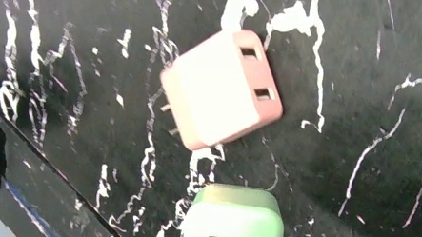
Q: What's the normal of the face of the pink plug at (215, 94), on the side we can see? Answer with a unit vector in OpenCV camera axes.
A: x=-0.59, y=0.14, z=-0.80
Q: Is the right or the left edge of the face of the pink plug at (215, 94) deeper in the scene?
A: The left edge.
